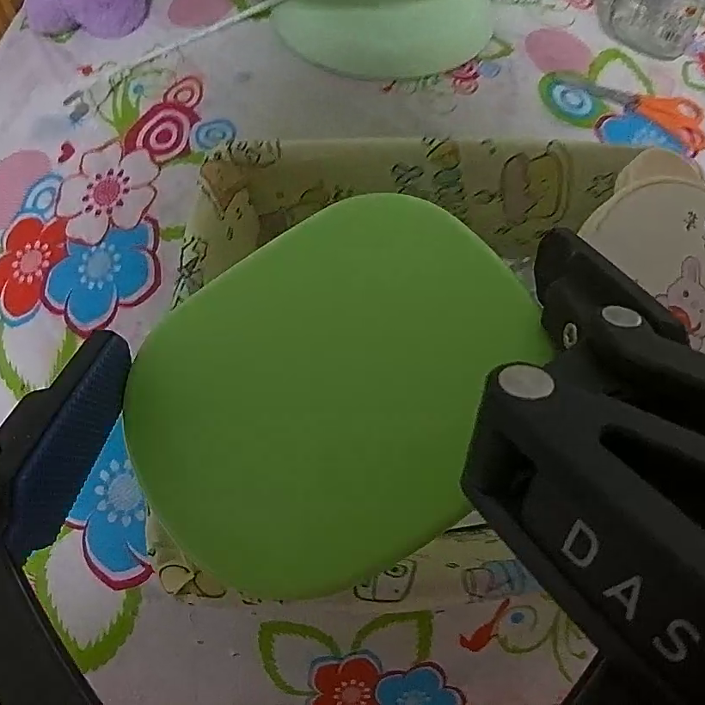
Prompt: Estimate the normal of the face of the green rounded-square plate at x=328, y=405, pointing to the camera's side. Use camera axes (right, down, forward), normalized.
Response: [-0.08, -0.15, -0.98]

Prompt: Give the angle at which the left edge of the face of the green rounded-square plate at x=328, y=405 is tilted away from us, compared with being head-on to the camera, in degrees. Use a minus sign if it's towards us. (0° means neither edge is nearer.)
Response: 7

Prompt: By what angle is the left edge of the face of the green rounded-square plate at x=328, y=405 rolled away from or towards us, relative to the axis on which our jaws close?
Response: away by 8 degrees

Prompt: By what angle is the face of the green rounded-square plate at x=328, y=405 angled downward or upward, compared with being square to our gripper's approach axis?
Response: up by 42 degrees

